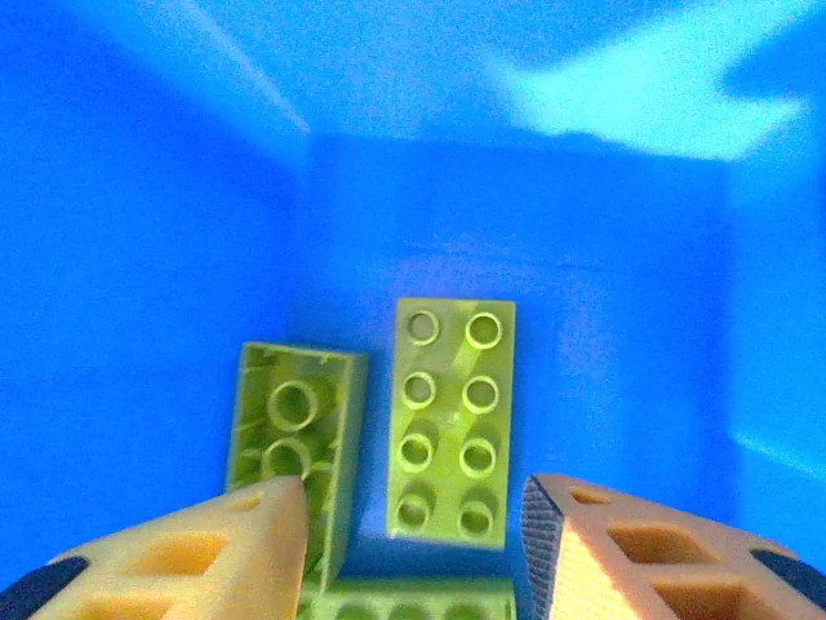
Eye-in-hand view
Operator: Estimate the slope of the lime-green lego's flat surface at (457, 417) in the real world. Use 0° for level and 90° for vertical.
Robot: 1°.
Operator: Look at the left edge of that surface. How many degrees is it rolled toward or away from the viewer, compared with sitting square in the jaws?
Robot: 9° away.
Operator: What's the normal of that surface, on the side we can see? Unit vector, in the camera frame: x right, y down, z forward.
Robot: x=-0.16, y=-0.04, z=-0.99
